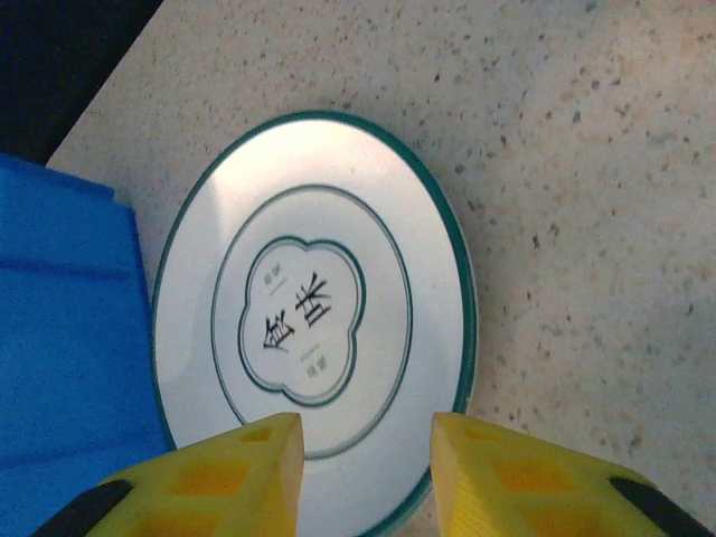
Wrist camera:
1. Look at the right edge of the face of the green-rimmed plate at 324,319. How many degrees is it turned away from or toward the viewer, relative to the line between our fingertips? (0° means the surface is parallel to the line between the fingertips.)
Toward by 35°
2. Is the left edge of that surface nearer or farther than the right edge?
Farther
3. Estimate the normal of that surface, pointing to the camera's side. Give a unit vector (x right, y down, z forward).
(-0.58, -0.04, -0.81)
